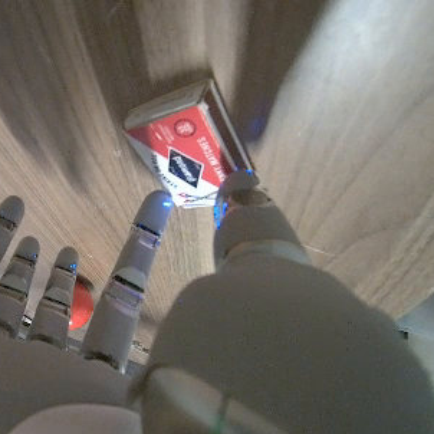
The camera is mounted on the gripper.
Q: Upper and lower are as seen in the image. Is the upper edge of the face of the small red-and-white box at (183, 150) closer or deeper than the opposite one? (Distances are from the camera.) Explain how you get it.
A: Normal (right, down, forward): (-0.24, 0.81, -0.53)
Result: Closer.
